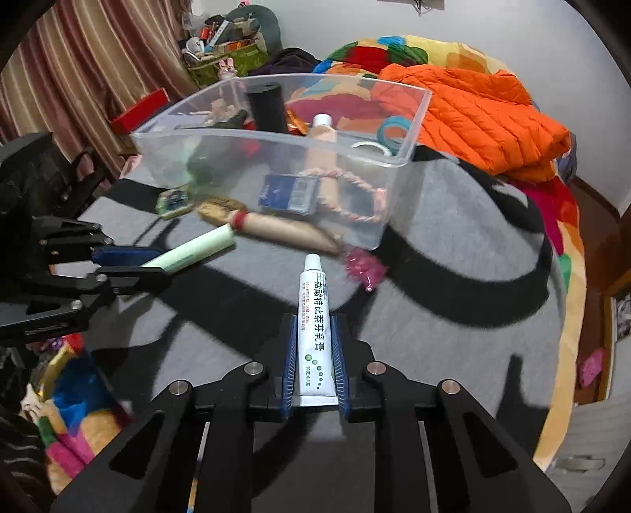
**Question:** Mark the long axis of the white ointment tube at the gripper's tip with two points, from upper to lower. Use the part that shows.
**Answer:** (311,253) and (316,406)

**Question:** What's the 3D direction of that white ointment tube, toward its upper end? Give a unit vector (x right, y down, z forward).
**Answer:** x=-0.03, y=-0.72, z=0.69

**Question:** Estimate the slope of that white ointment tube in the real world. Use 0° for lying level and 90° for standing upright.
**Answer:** 7°.

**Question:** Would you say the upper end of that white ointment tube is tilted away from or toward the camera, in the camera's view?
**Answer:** Away from the camera.

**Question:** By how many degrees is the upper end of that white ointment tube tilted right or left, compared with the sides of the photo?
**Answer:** 2° left.

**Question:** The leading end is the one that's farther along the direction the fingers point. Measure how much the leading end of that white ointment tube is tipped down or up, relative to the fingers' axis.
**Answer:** 33° up.

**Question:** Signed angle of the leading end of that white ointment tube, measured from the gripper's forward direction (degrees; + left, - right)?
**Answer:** 1

